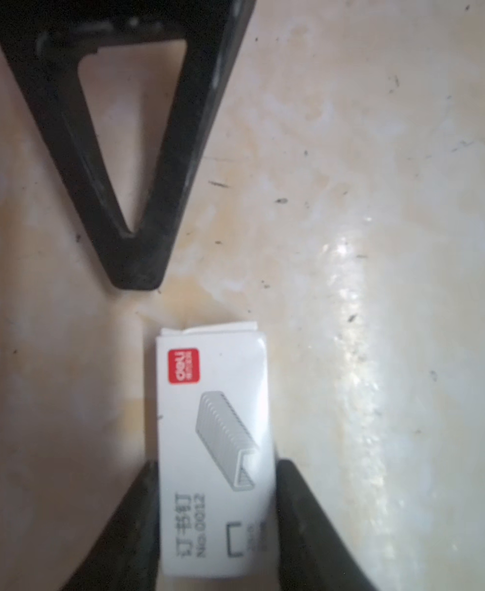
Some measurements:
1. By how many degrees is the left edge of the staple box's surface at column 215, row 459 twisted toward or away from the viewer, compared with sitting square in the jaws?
away from the viewer by 4 degrees
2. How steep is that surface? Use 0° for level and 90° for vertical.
2 degrees
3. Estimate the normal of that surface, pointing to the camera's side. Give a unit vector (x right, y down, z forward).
(0.02, -0.15, -0.99)
